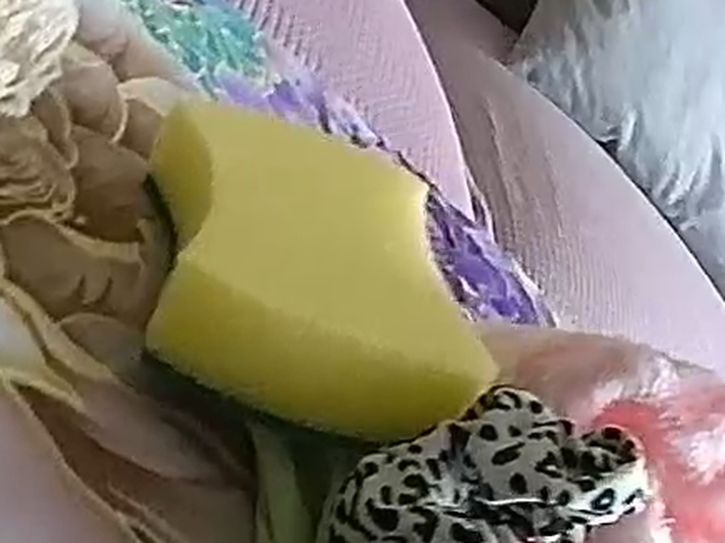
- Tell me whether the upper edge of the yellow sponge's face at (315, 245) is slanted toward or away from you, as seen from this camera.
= away from me
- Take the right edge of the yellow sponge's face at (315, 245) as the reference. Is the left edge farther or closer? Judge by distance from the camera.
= closer
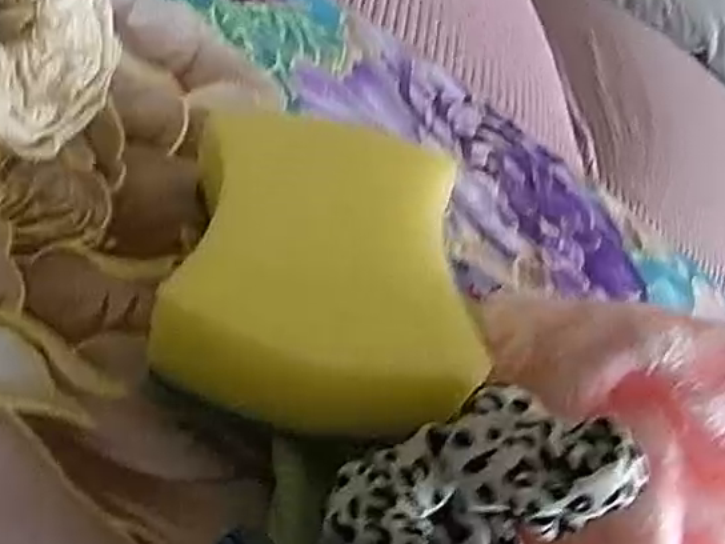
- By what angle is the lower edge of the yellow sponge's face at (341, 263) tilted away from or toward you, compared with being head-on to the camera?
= toward me by 48°
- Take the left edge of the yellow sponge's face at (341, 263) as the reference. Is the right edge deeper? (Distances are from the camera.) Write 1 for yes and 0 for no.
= 1
